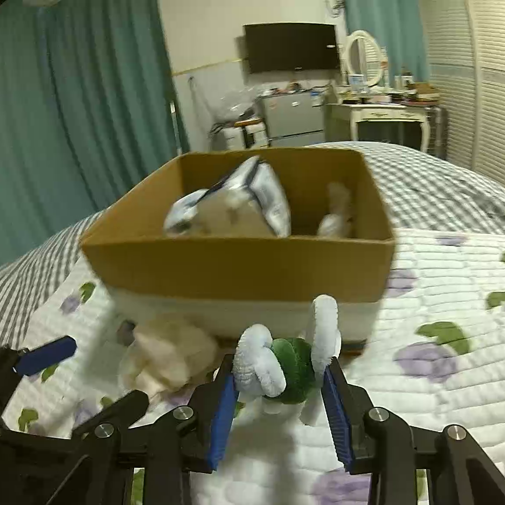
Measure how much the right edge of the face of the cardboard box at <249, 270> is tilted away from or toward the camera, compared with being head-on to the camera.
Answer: toward the camera by 14°
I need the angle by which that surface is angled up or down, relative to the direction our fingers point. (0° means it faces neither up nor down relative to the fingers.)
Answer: down by 28°
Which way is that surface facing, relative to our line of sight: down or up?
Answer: down
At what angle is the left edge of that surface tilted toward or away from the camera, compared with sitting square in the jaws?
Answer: away from the camera by 6°
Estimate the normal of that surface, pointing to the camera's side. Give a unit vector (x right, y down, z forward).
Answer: (-0.18, 0.56, -0.81)
